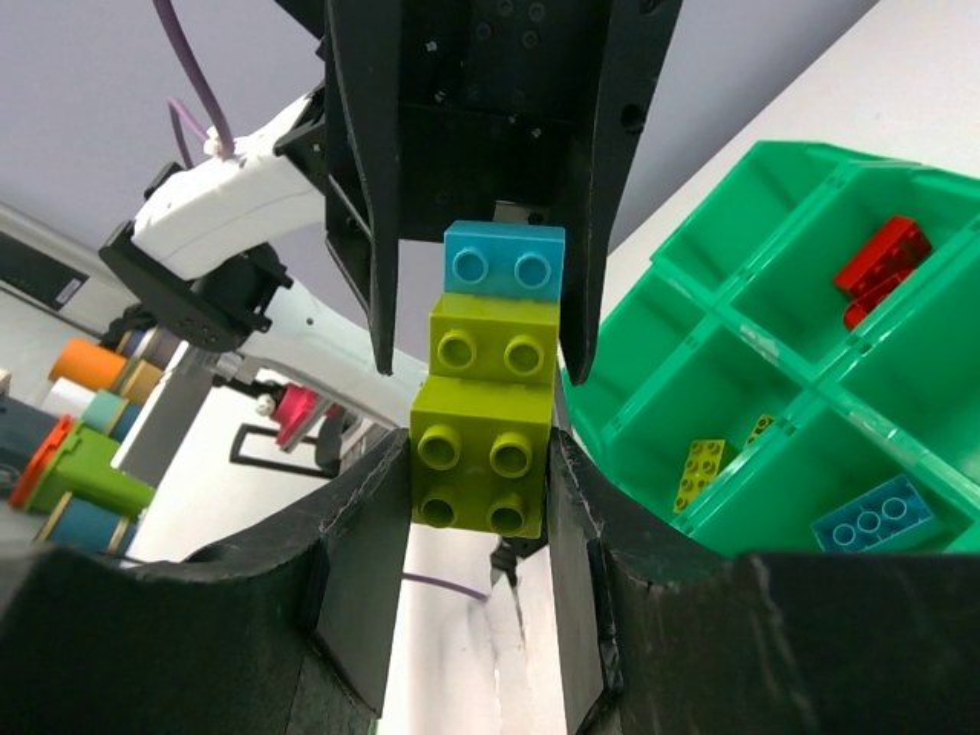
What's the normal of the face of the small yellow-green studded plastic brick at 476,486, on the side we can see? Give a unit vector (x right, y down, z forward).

(-0.06, 0.38, -0.92)

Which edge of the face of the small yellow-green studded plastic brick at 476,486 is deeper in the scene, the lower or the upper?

The lower edge.

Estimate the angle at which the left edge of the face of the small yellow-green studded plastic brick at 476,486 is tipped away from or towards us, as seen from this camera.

5 deg away from us.

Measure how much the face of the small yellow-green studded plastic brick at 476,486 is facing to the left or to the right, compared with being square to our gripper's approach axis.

2 deg to the left.

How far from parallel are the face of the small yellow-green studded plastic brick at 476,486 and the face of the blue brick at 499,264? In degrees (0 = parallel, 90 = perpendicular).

6 deg.

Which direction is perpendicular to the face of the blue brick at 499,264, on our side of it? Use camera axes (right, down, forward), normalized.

(-0.06, 0.28, -0.96)

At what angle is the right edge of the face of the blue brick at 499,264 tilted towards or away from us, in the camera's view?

3 deg towards us.

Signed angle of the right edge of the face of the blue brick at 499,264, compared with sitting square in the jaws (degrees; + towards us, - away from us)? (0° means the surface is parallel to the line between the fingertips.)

2

